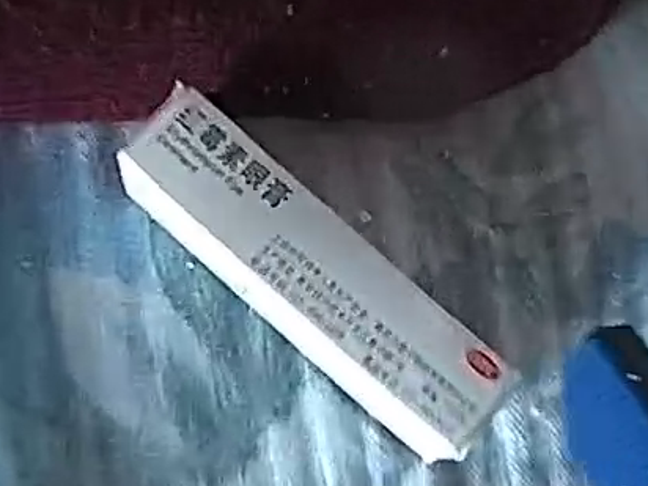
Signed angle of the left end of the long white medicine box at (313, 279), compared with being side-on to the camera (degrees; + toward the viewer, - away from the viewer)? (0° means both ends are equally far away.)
3
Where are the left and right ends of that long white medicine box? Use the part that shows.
(140, 125) and (488, 430)
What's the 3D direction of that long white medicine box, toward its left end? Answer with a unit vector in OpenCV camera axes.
[-0.75, -0.66, -0.02]
